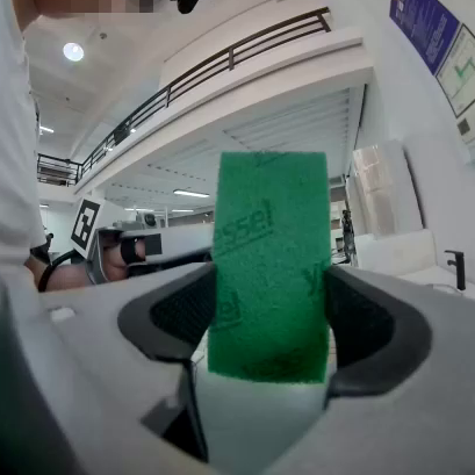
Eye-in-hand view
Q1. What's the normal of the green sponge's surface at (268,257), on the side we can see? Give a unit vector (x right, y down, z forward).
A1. (-0.19, 0.02, -0.98)

